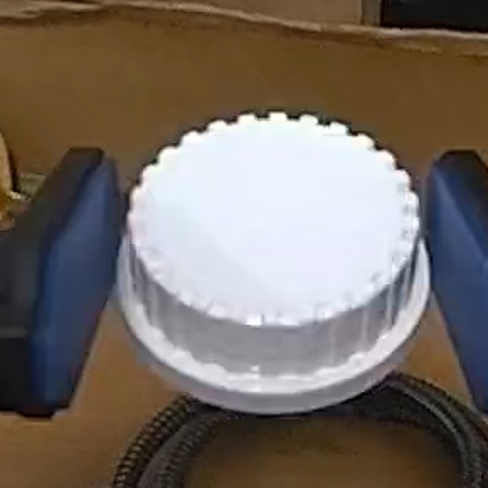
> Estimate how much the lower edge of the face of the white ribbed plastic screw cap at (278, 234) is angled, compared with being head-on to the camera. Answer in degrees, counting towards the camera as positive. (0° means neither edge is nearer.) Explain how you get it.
Normal (right, down, forward): x=-0.02, y=-0.63, z=-0.78
Result: 40
